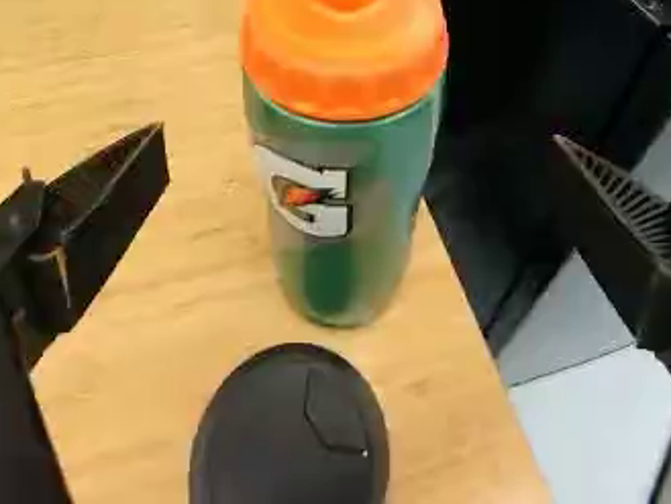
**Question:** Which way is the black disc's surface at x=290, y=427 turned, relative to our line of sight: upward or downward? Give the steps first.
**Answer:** Normal (right, down, forward): x=-0.01, y=-0.40, z=-0.92
Result: upward

